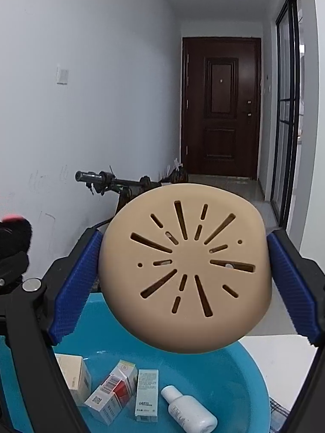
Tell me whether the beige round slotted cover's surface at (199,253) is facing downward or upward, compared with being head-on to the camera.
up
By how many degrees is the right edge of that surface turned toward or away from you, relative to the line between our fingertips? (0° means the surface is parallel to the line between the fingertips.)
1° away
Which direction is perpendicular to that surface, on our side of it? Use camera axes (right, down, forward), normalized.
(-0.04, -0.46, -0.88)
